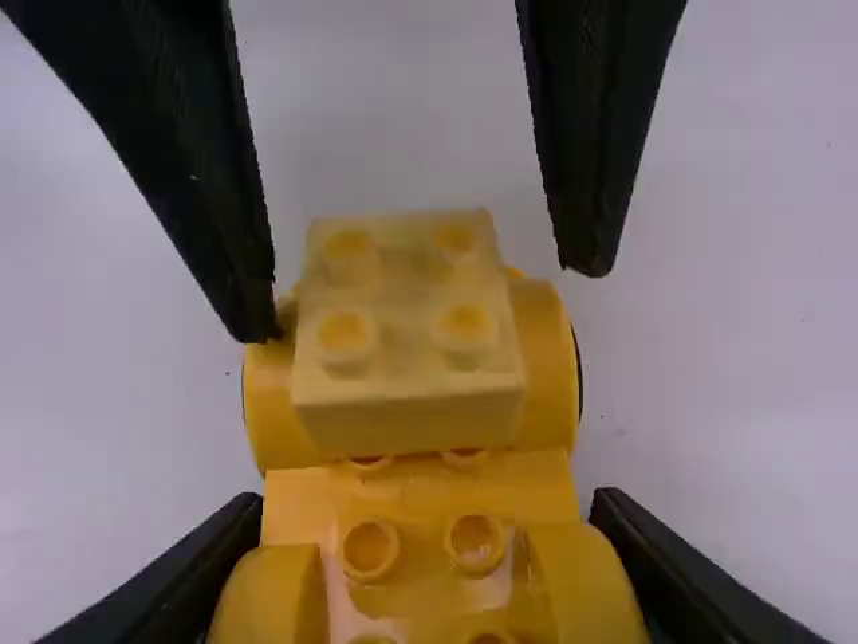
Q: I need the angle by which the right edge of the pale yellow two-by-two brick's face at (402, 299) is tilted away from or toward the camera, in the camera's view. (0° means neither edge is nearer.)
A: toward by 4 degrees
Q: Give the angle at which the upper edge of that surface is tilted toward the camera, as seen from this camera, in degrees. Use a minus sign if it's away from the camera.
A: -31
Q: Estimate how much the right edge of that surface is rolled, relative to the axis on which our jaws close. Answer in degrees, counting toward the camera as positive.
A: 0
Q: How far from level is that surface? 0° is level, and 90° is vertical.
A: 4 degrees
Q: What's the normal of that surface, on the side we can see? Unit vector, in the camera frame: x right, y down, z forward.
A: [-0.02, -0.48, -0.88]
